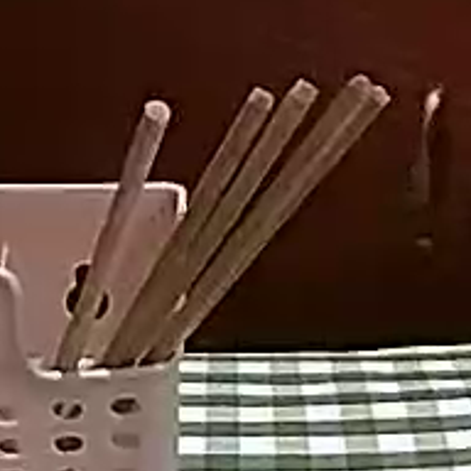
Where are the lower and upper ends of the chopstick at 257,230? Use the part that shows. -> 137,376 and 374,81
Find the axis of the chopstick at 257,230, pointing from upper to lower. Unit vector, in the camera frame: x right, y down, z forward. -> (-0.47, 0.59, 0.65)
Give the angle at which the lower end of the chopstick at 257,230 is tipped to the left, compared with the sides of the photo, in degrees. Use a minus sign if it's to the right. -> 39
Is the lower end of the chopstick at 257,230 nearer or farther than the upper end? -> farther
